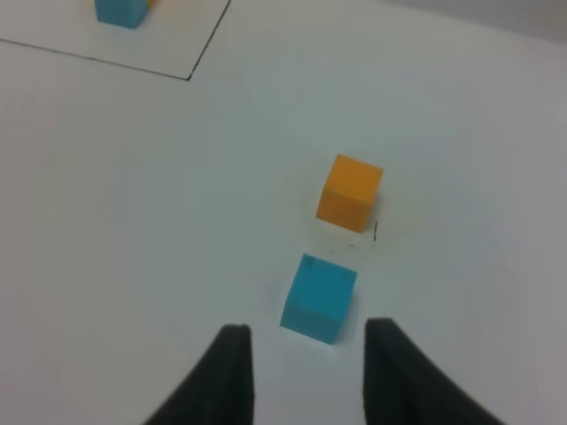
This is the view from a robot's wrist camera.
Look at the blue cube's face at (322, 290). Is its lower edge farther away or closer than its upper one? closer
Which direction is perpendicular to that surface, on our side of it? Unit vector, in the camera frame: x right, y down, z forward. x=0.12, y=-0.60, z=-0.79
